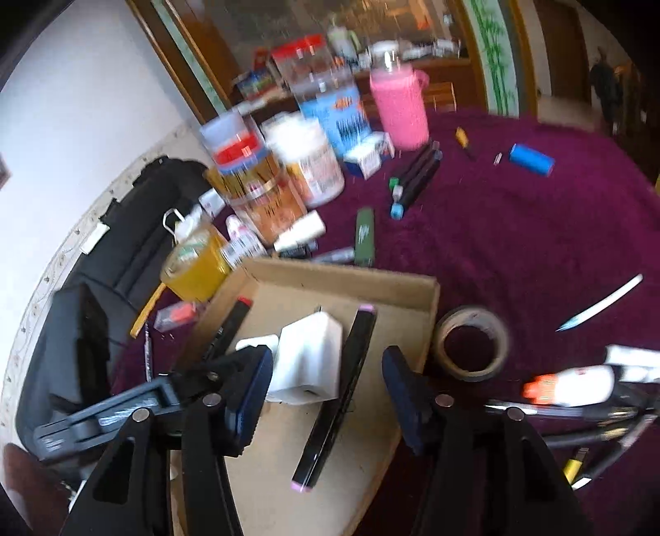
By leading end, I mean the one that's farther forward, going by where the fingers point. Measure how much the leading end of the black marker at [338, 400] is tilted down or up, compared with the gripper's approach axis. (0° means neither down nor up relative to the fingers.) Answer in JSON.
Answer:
{"direction": "up", "degrees": 43}
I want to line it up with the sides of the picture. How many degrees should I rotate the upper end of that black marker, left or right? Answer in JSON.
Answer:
{"turn": "left", "degrees": 22}
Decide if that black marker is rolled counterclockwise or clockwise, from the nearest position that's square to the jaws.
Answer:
Clockwise.
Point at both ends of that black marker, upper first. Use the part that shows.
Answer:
[373, 306] and [298, 491]
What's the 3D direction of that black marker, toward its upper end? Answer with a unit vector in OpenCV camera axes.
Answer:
x=0.36, y=-0.75, z=0.55
